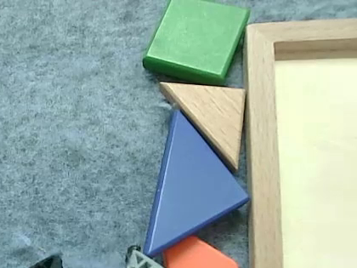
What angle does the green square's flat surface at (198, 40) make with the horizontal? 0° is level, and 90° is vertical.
0 deg
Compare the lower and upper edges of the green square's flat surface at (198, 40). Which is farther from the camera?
the upper edge
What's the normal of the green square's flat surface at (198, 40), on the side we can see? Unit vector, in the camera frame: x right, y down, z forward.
[0.02, -0.41, -0.91]
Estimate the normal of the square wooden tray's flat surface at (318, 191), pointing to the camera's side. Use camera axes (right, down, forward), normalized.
[0.04, -0.40, -0.91]
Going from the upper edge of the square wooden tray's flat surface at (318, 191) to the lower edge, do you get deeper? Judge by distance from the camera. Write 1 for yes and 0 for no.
0
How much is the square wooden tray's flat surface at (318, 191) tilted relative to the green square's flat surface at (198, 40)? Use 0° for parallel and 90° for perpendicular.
1 deg
